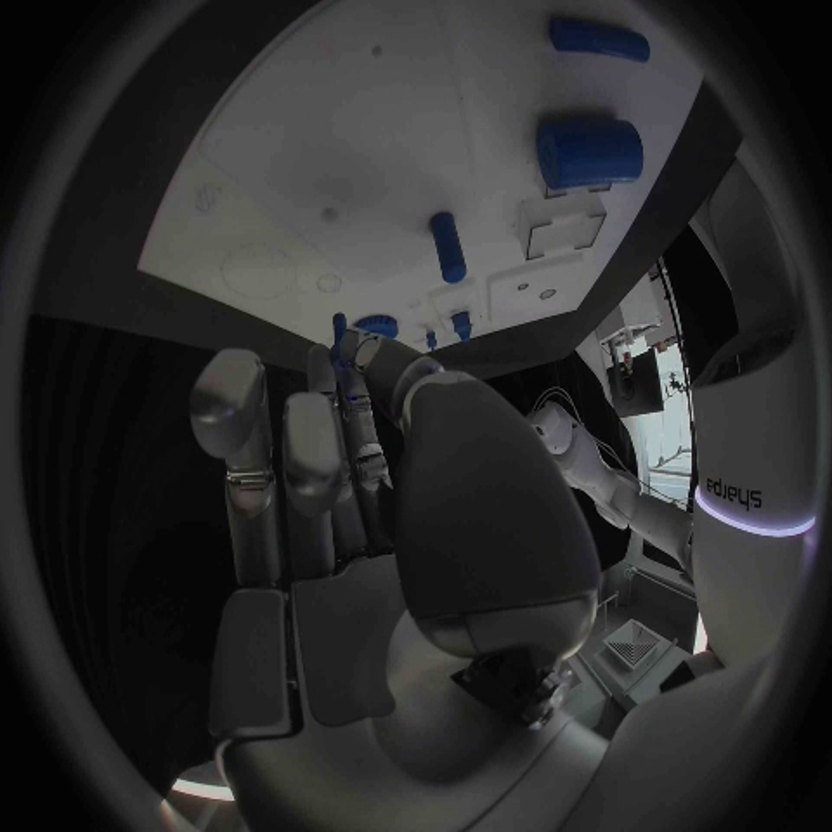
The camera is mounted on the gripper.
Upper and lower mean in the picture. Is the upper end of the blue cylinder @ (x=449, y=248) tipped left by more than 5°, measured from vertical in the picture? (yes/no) yes
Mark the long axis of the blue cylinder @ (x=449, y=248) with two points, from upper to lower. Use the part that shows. (x=440, y=213) and (x=456, y=282)
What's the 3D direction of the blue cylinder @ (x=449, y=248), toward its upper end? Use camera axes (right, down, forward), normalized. x=-0.18, y=-0.98, z=0.04
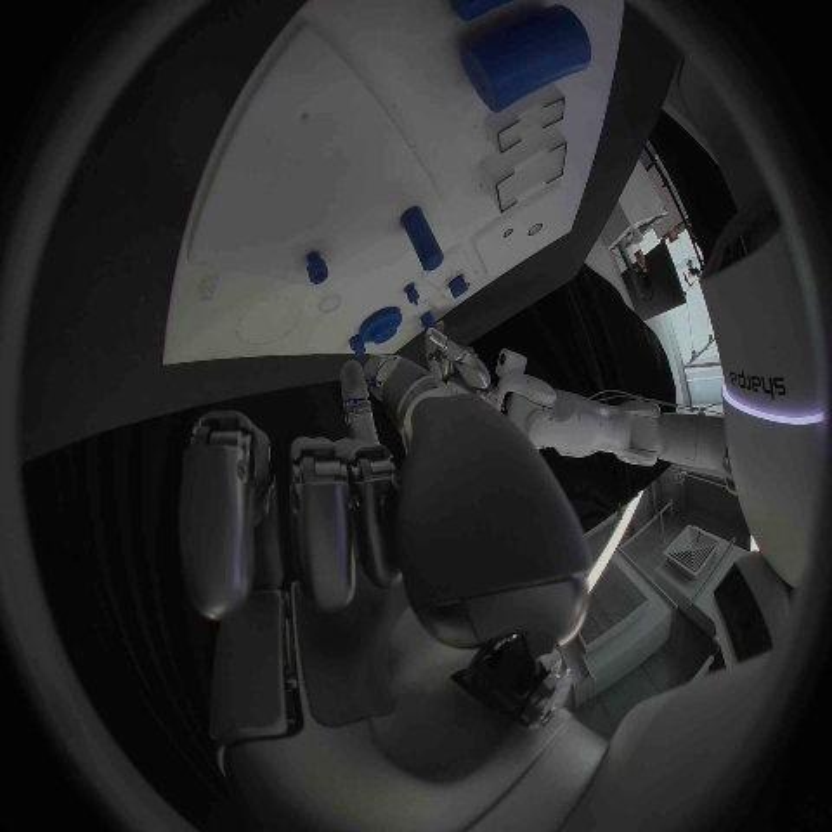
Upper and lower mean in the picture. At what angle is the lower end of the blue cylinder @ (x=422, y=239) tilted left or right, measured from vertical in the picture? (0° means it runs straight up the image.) 26° right
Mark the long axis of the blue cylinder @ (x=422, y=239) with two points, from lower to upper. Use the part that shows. (x=436, y=268) and (x=408, y=210)
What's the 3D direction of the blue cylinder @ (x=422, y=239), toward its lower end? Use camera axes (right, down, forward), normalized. x=0.43, y=0.90, z=0.01
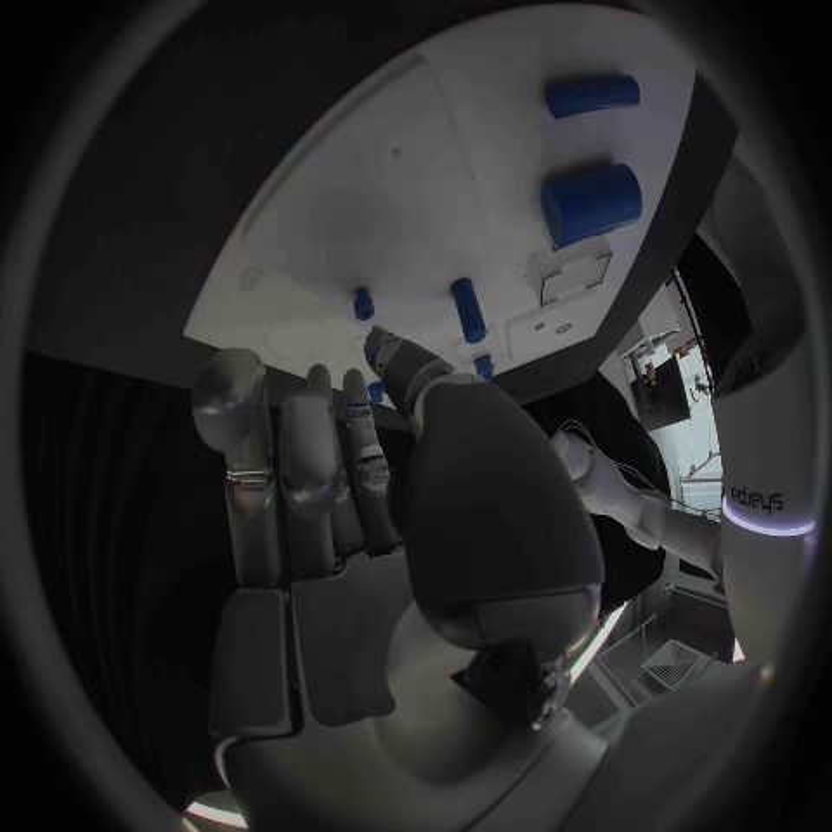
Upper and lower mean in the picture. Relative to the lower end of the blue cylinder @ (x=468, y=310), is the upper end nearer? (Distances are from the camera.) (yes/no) no
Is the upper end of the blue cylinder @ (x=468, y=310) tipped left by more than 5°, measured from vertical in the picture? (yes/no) yes
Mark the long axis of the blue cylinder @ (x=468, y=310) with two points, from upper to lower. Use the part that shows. (x=459, y=279) and (x=477, y=342)
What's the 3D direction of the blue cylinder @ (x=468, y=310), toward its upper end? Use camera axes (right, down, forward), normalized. x=-0.22, y=-0.96, z=0.19
